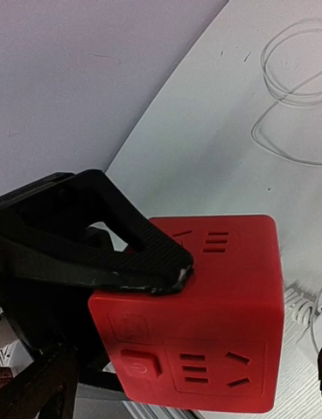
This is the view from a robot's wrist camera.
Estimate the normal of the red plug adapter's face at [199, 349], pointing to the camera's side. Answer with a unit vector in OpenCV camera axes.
[-0.26, 0.35, -0.90]
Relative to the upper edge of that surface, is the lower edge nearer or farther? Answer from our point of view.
Farther
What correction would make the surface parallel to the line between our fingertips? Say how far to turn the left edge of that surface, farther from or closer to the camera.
Turn it 9° closer to the camera
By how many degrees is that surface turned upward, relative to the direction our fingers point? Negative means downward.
6
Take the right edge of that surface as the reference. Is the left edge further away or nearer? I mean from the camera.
Further away
